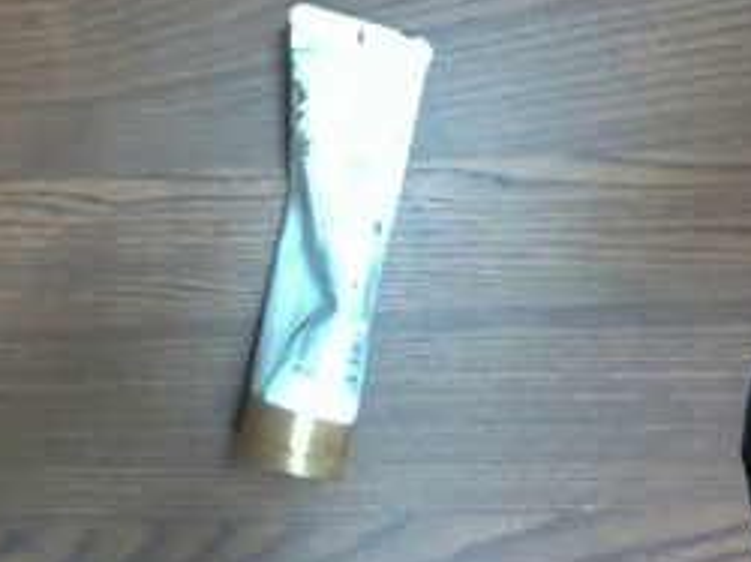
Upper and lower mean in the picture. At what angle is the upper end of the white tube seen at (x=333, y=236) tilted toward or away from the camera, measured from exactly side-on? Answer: 10° away from the camera
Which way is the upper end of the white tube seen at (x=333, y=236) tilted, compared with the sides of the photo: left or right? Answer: right
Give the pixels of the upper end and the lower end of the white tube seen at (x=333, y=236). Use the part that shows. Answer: (x=370, y=15) and (x=292, y=473)
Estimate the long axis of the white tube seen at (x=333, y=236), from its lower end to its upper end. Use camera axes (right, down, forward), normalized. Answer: [0.17, -0.98, 0.13]
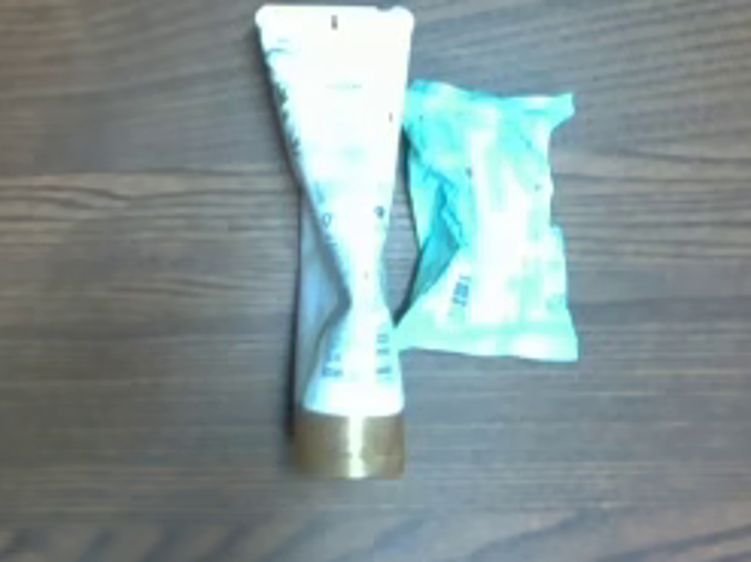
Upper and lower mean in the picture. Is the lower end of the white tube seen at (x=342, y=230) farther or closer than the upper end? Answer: closer
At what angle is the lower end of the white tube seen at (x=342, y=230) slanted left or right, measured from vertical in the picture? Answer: 2° right
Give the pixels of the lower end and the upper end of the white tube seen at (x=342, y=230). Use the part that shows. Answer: (x=350, y=475) and (x=334, y=5)
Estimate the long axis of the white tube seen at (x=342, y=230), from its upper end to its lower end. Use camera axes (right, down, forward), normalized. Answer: [0.03, 0.99, -0.10]
